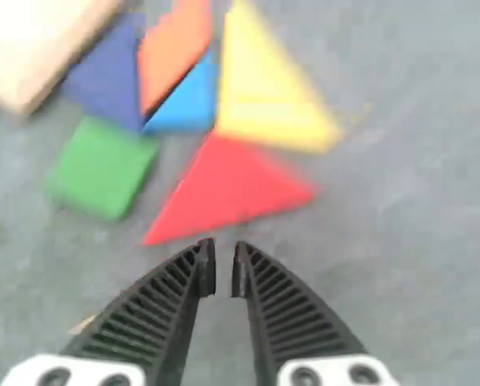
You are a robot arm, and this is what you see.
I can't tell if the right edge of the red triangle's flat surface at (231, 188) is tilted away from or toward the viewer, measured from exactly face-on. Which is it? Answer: away
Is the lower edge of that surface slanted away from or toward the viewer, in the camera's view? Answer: toward
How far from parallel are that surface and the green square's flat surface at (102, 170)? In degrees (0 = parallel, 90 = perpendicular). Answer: 5°
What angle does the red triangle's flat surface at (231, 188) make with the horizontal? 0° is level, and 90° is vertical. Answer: 3°
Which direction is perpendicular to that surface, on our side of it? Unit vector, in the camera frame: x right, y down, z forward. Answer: [0.28, -0.23, -0.93]
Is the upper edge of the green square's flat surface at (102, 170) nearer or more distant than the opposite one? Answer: more distant
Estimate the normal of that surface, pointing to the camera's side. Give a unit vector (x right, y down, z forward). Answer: [0.20, -0.22, -0.95]
